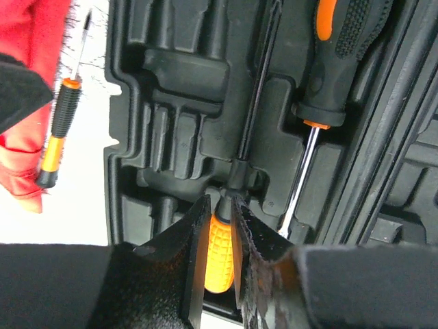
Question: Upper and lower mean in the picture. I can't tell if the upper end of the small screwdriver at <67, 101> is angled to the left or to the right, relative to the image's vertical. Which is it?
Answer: to the right

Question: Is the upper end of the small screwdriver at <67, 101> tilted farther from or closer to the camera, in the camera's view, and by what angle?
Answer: closer to the camera by 18°

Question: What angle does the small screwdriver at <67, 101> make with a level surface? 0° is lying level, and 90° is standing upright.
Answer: 9°

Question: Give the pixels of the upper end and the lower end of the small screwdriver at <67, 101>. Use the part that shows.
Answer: <91, 10> and <44, 188>

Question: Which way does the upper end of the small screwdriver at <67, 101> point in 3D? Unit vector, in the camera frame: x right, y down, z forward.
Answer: (0.42, -0.86, -0.30)

